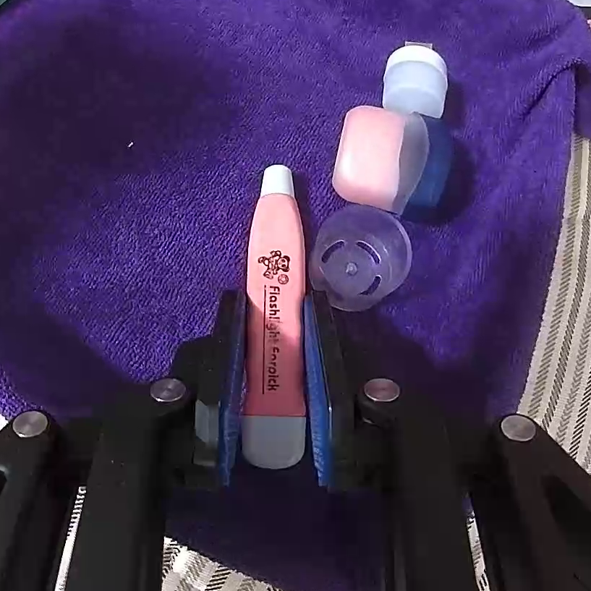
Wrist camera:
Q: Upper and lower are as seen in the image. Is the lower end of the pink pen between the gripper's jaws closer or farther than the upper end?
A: closer
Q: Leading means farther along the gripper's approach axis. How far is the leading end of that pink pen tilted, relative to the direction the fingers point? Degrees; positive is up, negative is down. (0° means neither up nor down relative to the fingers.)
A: 45
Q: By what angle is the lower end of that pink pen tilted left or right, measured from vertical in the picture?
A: left by 1 deg
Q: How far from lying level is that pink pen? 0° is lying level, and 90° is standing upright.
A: 5 deg
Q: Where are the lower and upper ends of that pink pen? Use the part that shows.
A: 273,469 and 278,165
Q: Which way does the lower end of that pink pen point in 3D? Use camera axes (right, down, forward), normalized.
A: x=0.00, y=0.96, z=-0.30
